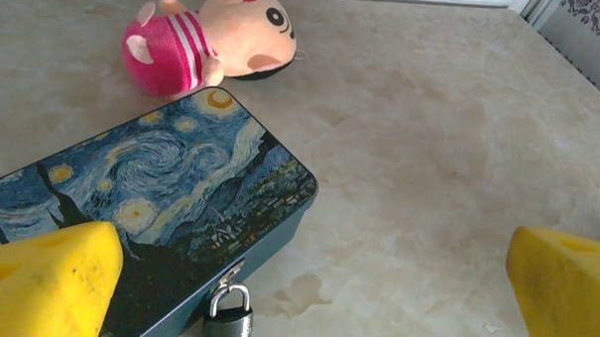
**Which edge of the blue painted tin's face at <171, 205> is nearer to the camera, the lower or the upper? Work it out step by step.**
Normal (right, down, forward): [0.23, -0.56, -0.80]
Result: The lower edge

